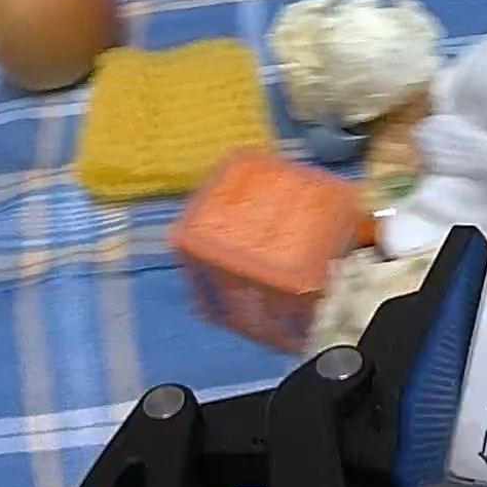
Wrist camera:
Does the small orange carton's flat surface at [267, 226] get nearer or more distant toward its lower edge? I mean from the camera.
Nearer.
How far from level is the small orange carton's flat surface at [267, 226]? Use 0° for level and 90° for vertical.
3°.
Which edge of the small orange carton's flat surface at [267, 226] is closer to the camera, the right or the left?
Right.
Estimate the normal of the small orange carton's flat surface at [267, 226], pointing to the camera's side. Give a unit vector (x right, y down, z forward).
x=-0.15, y=-0.58, z=-0.80
